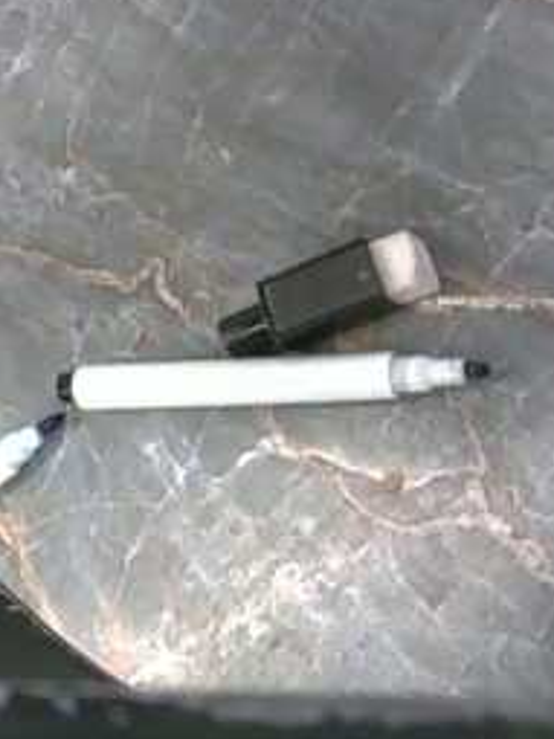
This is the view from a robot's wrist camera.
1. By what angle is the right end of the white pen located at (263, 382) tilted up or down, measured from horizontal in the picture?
Up by 3 deg.
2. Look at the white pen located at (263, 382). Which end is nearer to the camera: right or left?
The right end.
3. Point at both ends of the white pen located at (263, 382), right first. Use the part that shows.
(489, 372) and (59, 391)
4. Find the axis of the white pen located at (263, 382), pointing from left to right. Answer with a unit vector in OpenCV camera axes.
[0.93, -0.06, -0.35]
